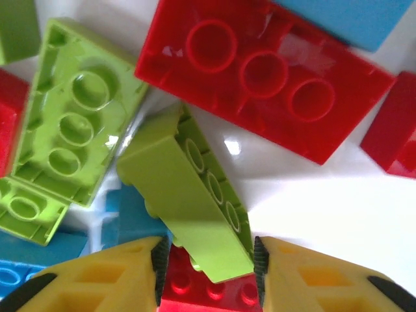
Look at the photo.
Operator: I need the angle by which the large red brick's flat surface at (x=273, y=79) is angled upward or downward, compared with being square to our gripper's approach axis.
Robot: 6 deg down
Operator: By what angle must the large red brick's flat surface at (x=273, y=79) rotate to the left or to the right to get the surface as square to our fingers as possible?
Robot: turn it 2 deg right
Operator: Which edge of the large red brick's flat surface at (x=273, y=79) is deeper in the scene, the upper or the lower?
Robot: lower
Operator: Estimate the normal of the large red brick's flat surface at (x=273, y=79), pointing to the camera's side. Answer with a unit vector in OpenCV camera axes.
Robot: [-0.05, 0.54, -0.84]
